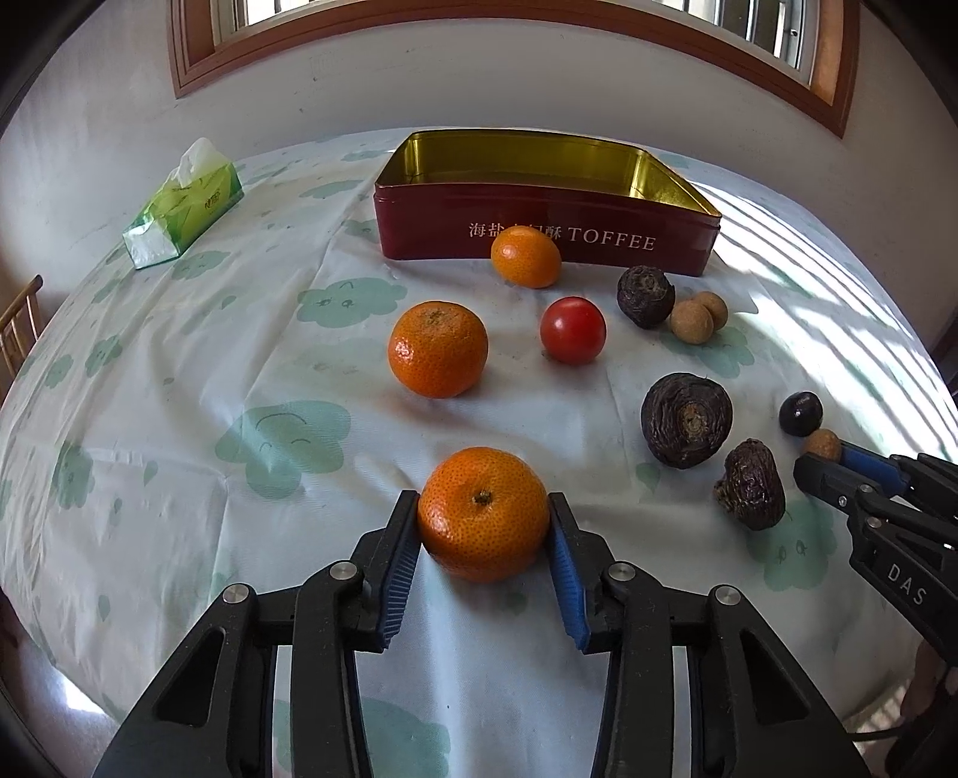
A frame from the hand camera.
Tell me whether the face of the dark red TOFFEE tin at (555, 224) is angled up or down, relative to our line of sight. down
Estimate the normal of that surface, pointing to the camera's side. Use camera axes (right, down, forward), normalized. [0.01, 0.77, -0.63]
